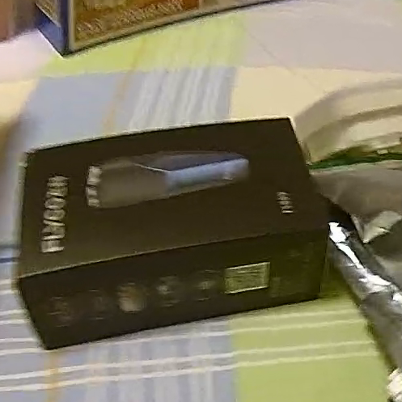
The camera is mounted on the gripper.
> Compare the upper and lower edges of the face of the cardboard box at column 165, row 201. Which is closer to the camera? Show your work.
Normal (right, down, forward): [-0.02, -0.75, -0.66]
Result: Lower
